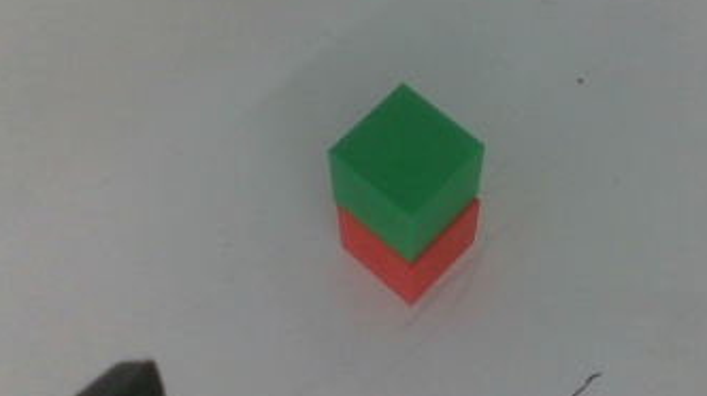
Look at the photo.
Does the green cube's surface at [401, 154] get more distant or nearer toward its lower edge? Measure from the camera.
nearer
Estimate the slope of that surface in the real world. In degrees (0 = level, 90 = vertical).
6 degrees
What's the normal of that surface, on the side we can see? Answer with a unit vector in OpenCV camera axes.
(-0.05, -0.40, -0.91)
